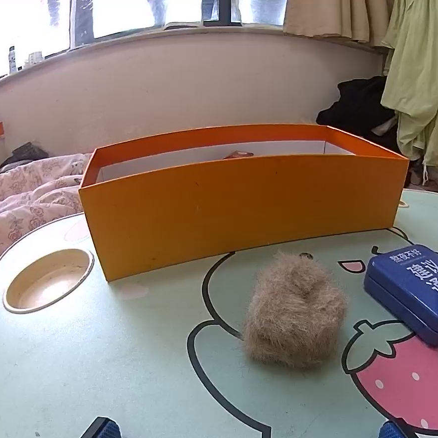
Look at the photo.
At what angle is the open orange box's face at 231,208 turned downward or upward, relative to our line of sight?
Down by 27°
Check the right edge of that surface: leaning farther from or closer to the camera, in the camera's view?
Farther
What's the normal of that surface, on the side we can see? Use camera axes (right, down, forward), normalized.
x=0.28, y=0.46, z=-0.84
